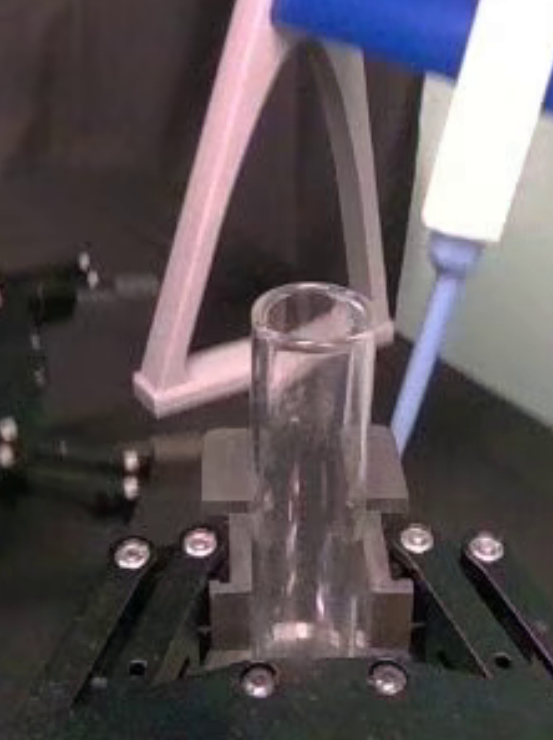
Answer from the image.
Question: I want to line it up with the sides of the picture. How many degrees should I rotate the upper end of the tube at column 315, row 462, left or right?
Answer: turn it 2 degrees left

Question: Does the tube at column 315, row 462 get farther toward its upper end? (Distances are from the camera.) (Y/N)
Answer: N

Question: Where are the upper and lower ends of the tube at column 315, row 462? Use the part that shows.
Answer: column 321, row 285 and column 308, row 658

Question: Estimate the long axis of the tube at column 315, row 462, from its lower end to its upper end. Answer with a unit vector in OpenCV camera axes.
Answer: [0.03, -0.93, -0.37]

